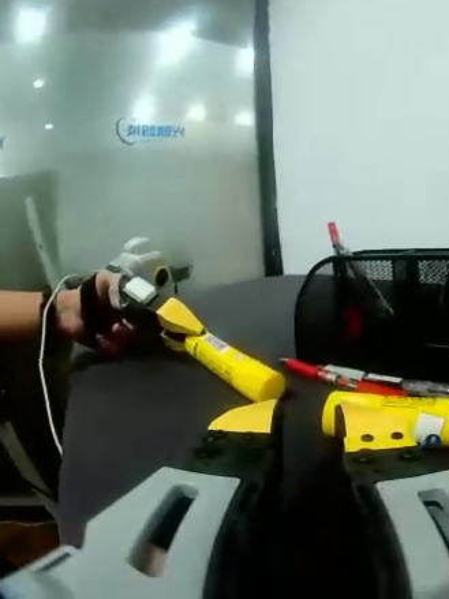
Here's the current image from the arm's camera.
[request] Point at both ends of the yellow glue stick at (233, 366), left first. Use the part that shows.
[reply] (188, 335) and (281, 395)
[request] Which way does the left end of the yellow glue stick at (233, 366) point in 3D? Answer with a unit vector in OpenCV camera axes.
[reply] [-0.54, -0.21, 0.81]
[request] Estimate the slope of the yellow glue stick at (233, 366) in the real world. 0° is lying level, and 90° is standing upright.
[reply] 8 deg
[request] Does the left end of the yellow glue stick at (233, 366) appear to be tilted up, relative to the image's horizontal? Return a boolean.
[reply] True
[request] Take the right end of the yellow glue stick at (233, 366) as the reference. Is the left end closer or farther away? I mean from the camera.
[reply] Farther away
